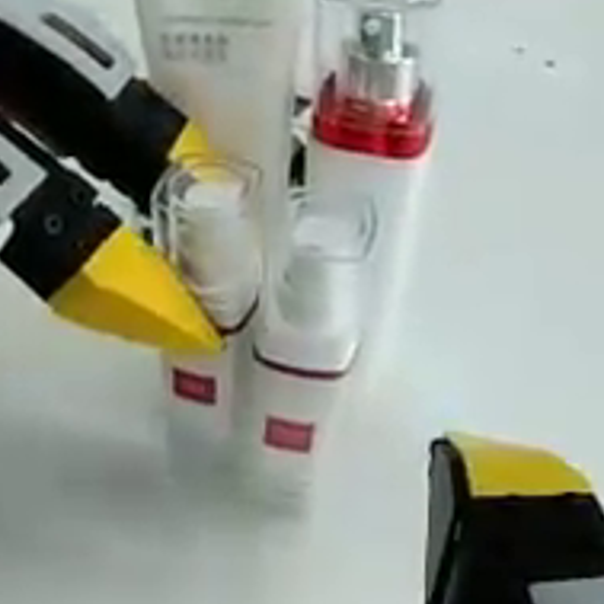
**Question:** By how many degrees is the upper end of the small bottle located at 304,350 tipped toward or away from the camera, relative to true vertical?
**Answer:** 6 deg away

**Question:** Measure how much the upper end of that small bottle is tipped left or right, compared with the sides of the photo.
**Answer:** 10 deg right

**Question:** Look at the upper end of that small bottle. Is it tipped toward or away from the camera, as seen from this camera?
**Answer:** Toward

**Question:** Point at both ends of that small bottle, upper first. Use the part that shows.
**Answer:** 327,193 and 270,505

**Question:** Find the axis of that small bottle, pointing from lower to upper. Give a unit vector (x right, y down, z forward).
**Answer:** (0.11, -0.79, -0.61)

